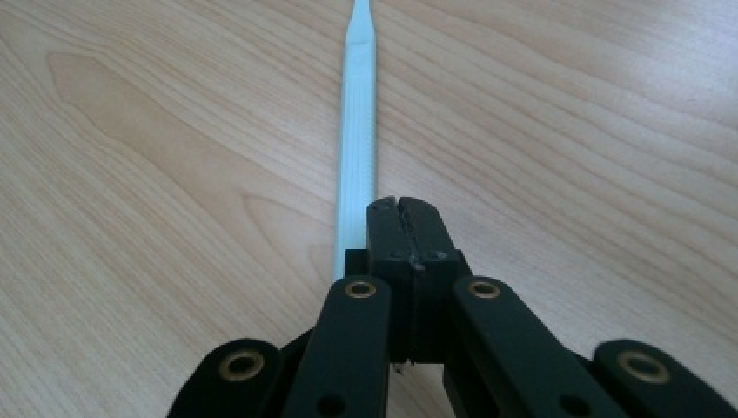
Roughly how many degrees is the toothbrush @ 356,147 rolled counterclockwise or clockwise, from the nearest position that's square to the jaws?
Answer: 3 degrees clockwise
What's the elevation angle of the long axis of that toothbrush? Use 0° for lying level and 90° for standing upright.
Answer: 1 degree
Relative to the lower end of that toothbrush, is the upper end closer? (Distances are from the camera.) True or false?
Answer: False
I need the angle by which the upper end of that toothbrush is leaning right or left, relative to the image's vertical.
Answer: 3 degrees right
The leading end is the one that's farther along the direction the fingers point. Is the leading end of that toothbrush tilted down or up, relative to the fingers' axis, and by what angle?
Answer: 49 degrees up
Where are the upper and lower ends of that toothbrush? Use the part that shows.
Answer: 365,0 and 348,280
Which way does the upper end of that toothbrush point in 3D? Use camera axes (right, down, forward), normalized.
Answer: (0.04, -0.92, 0.39)
